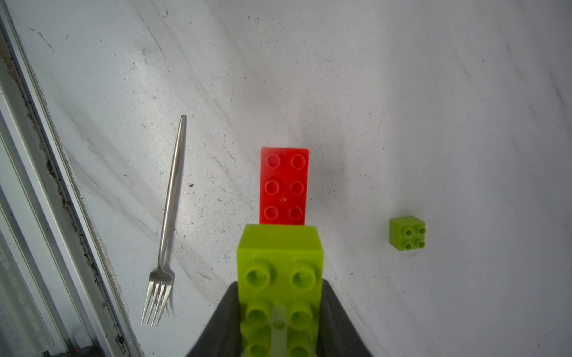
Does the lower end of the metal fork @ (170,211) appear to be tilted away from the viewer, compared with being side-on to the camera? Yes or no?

Yes.

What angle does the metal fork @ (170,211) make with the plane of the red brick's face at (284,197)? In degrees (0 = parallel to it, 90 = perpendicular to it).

2°.

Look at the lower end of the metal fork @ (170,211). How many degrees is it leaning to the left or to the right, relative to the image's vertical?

8° left.

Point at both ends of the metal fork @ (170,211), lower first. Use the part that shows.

(154,326) and (184,115)

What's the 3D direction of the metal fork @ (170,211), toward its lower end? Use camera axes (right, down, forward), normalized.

[-0.23, 0.96, 0.14]

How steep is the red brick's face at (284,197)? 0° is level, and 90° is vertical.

3°.

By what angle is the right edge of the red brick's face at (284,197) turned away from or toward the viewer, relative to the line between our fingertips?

5° away.

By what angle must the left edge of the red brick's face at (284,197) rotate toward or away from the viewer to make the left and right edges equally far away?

Turn it 6° away from the viewer.

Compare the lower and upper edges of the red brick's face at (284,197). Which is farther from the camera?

Lower.

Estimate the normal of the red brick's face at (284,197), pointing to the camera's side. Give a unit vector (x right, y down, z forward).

[0.11, 0.14, -0.98]

